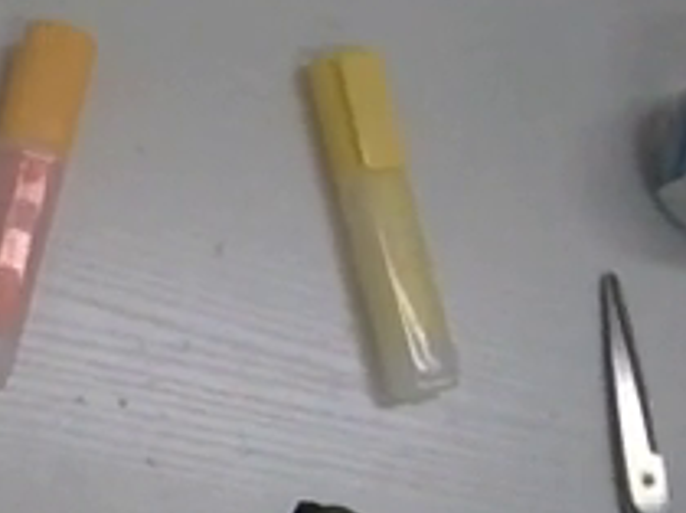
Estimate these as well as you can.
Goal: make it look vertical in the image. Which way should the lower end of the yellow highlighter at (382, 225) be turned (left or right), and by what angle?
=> turn it left by 14 degrees
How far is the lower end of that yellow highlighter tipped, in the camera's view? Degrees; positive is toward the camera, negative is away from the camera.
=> 7
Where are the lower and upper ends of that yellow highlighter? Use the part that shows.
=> (424, 399) and (340, 50)
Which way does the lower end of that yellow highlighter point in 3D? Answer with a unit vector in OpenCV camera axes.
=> (0.23, 0.97, -0.10)
